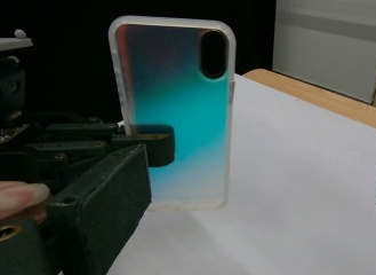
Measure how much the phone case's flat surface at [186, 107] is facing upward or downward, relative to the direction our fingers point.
12° down
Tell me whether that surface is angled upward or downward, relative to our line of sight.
down
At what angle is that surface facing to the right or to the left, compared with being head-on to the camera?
7° left
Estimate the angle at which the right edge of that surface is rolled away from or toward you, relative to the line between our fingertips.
4° away
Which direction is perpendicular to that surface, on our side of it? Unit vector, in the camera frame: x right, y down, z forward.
x=-0.11, y=0.49, z=-0.86
